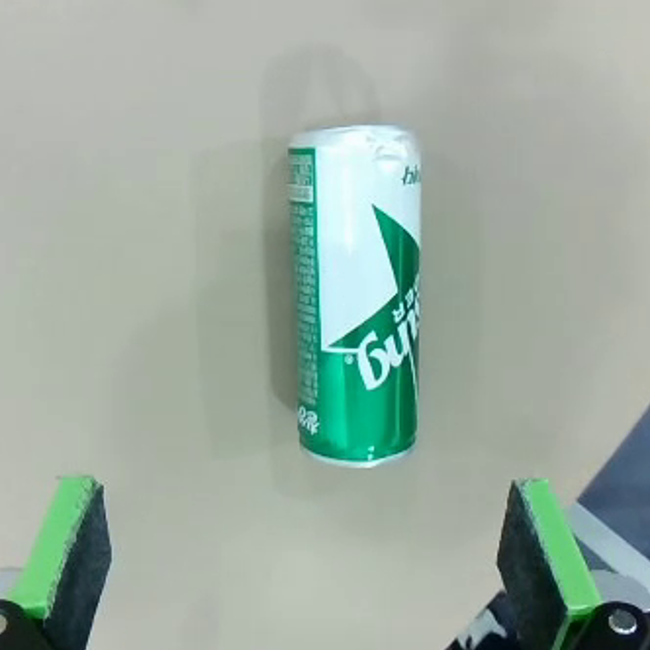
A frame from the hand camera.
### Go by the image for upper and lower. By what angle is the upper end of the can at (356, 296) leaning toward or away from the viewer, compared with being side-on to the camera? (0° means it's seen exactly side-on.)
toward the viewer by 12 degrees

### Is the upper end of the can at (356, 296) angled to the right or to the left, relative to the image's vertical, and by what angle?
to the left by 3 degrees

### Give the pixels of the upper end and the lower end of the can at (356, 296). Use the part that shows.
(346, 126) and (366, 466)

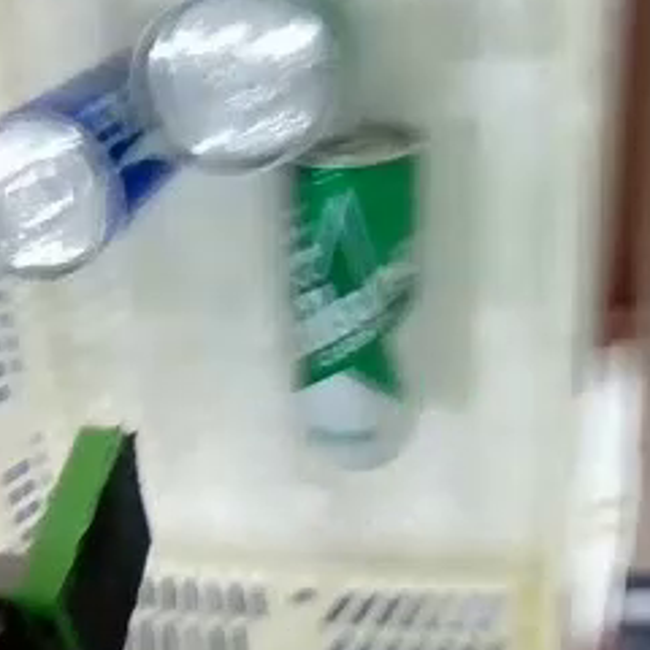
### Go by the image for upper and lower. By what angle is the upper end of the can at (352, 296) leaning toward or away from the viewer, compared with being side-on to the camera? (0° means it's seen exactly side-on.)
toward the viewer by 26 degrees

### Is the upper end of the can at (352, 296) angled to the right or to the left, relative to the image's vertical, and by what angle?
to the left by 2 degrees

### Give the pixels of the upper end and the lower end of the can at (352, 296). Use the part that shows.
(348, 125) and (358, 467)

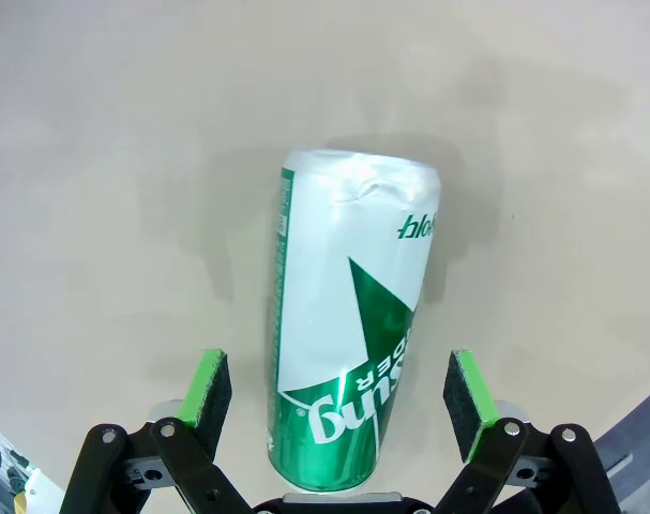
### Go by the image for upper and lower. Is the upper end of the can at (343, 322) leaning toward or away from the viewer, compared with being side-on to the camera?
toward the viewer

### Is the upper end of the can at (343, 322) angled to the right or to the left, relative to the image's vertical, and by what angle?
to the right by 8 degrees

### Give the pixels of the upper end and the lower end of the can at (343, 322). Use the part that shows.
(366, 153) and (318, 491)

